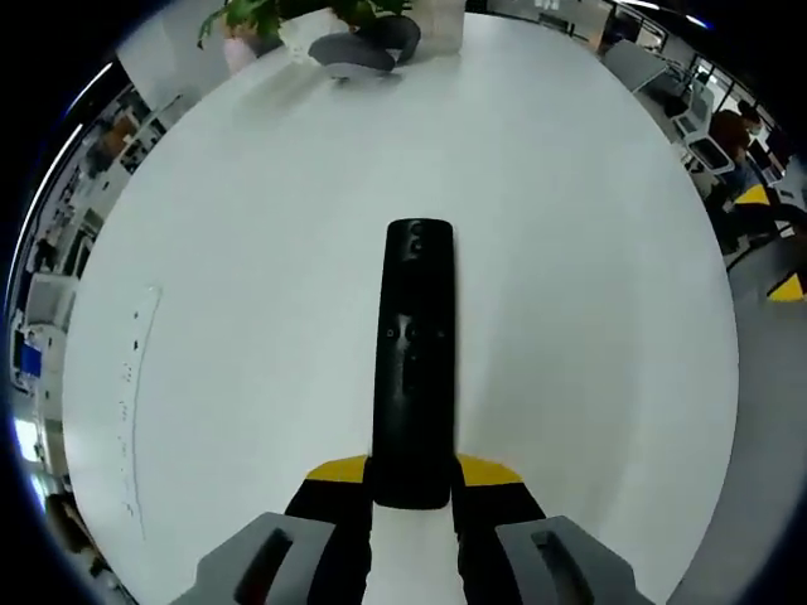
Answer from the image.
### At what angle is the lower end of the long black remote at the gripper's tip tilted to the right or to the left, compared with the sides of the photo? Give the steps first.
Ends: lower x=413, y=509; upper x=417, y=219
Result: To the left by 1 degree

